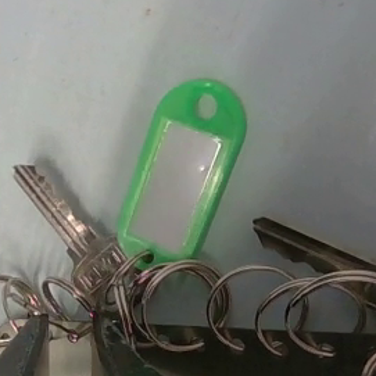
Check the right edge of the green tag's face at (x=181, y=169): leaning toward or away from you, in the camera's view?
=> Toward.
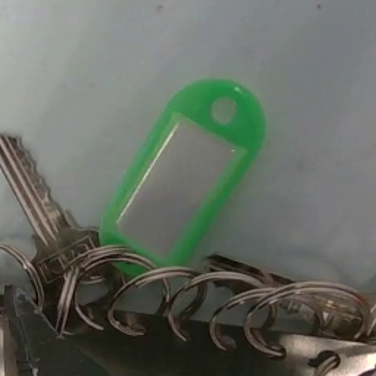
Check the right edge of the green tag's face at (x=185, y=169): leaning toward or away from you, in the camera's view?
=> Toward.
